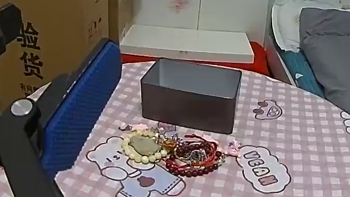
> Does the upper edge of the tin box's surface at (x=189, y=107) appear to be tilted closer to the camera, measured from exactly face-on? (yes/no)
yes
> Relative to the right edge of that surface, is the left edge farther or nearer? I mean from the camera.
farther
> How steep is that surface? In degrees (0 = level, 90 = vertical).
89 degrees
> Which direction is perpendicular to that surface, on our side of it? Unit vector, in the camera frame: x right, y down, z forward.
(-0.29, 0.50, -0.81)
